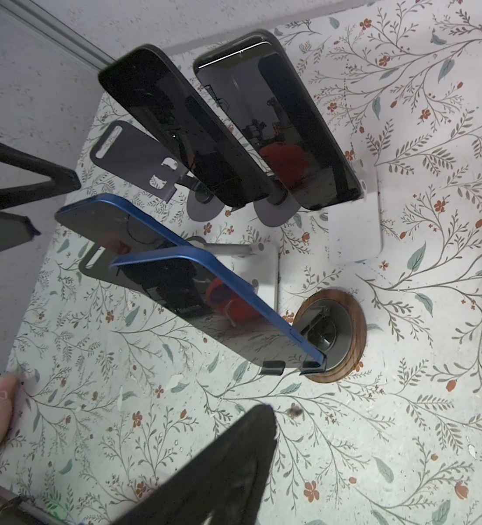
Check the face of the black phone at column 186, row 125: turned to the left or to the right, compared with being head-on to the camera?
To the left
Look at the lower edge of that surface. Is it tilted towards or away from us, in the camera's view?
Away from us
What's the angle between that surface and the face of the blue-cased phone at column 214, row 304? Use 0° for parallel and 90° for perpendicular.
3°
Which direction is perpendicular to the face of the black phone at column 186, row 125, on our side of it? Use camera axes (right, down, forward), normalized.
x=-0.35, y=0.78, z=-0.52
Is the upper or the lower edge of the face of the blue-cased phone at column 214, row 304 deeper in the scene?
The lower edge
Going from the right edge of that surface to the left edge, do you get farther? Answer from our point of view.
Yes
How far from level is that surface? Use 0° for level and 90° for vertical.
63°
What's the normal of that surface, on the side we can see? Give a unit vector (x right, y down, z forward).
x=-0.40, y=0.77, z=-0.50
